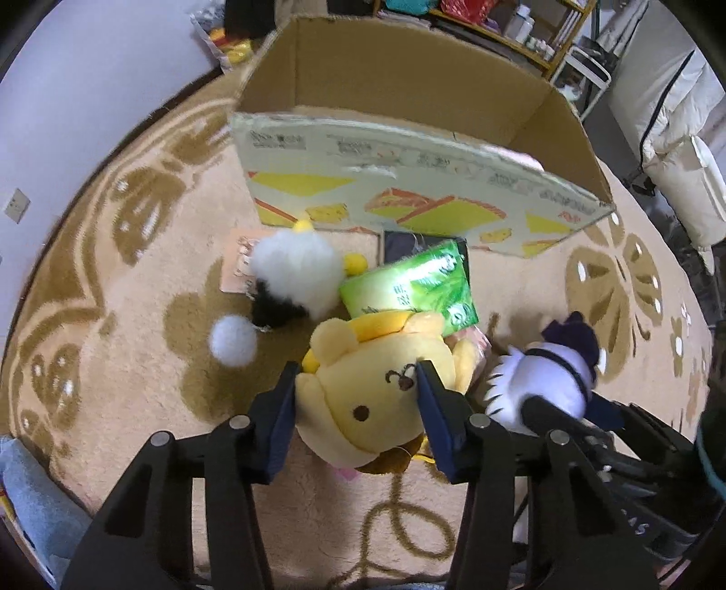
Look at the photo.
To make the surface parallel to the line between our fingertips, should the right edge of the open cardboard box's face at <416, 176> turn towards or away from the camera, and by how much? Turn it 2 degrees away from the camera.
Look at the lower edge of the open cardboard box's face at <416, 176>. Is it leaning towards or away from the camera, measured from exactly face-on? Away.
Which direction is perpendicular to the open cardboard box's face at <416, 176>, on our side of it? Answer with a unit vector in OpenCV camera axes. (-0.04, 0.97, -0.22)
